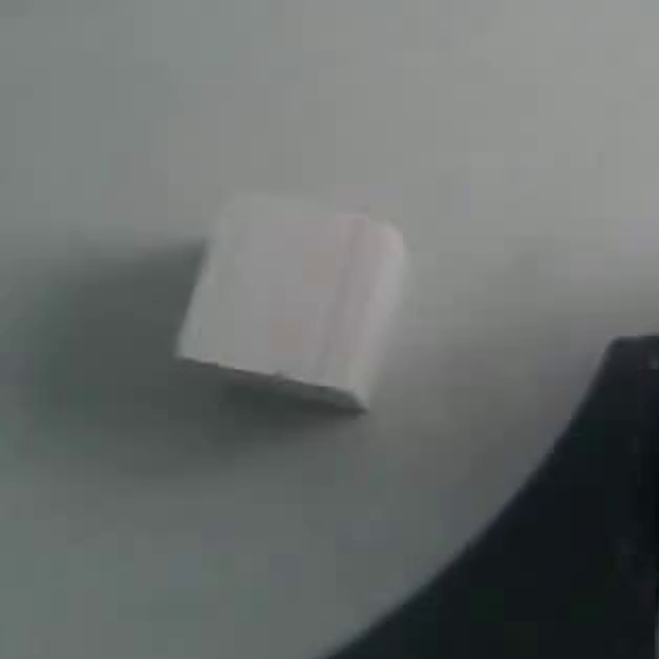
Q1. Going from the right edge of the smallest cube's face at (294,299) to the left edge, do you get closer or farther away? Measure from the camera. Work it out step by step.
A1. Normal (right, down, forward): x=-0.12, y=-0.20, z=-0.97
Result: farther away

